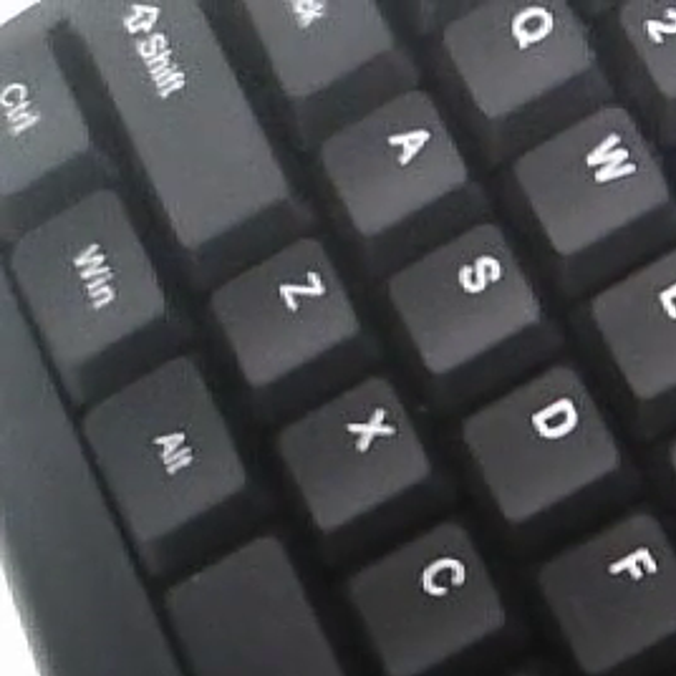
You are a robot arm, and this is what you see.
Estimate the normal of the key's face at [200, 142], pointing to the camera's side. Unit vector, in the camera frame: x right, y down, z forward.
x=-0.45, y=-0.31, z=-0.84

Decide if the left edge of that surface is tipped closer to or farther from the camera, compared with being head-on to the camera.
farther from the camera

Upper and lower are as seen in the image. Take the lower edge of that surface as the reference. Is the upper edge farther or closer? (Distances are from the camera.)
farther

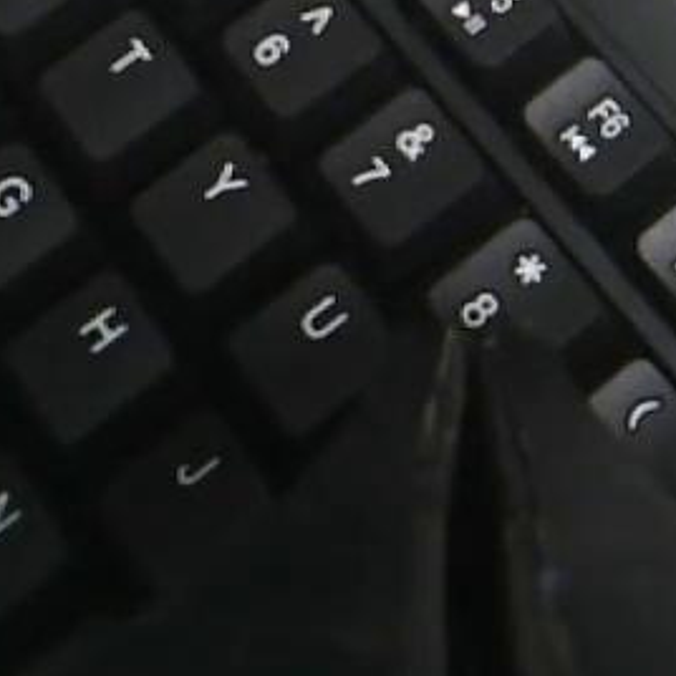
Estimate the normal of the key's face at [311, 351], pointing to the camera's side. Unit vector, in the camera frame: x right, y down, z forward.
x=-0.14, y=-0.16, z=-0.98

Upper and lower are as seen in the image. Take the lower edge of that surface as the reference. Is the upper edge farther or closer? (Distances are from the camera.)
farther

